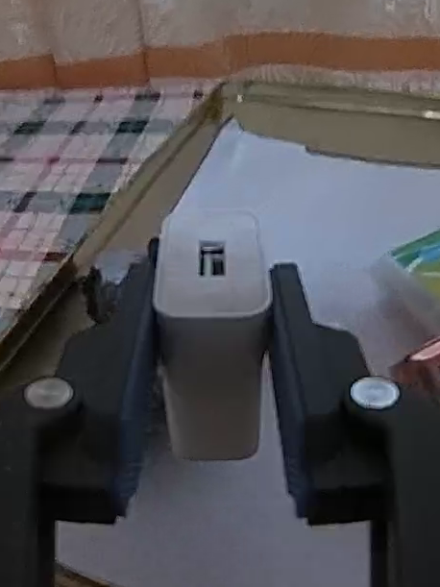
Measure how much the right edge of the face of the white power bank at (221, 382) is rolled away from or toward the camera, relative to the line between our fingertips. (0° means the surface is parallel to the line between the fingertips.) 1 degree away from the camera.
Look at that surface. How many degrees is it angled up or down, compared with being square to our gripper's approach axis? 13 degrees down.
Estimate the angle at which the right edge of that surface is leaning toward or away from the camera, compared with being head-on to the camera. 4 degrees away from the camera.
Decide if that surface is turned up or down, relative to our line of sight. Down.
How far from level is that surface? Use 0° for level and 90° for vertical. 87 degrees.
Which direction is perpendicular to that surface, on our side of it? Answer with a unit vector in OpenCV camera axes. (0.04, 0.69, -0.72)
